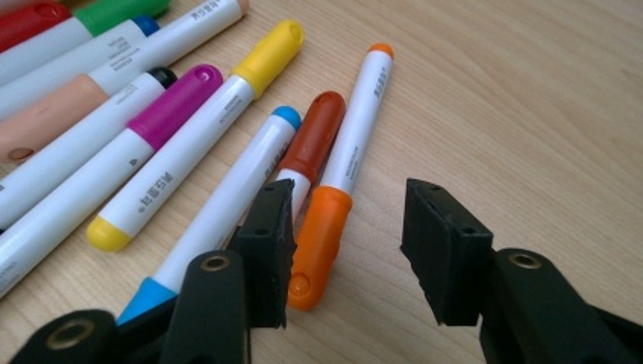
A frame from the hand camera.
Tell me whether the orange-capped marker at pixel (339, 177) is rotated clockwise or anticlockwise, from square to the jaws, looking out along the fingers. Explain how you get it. Ends: upper (385, 44); lower (294, 307)
Axis, lower to upper (right, down, forward): x=0.32, y=-0.86, z=0.41
Fingers: x=-0.01, y=-0.31, z=0.95
Result: clockwise
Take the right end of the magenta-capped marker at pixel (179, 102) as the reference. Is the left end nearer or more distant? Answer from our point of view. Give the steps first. Ends: left (142, 138); right (215, 68)
Axis, right to left (right, down, forward): x=-0.52, y=0.76, z=-0.39
Result: nearer
